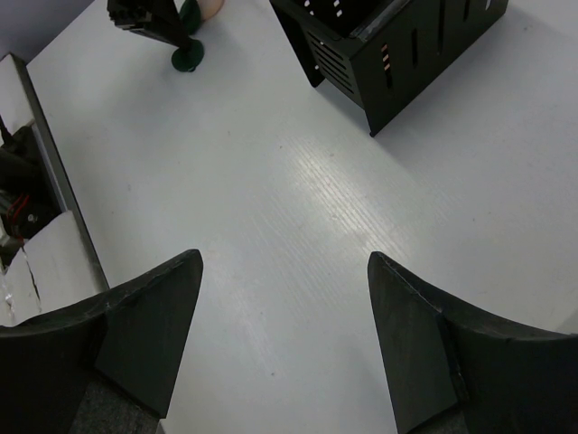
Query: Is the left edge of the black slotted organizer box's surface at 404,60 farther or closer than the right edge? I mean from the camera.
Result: Closer.
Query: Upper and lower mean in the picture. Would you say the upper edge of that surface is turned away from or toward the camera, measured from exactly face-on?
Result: Toward.
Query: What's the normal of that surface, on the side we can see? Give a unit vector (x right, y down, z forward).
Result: x=0.59, y=0.69, z=-0.42
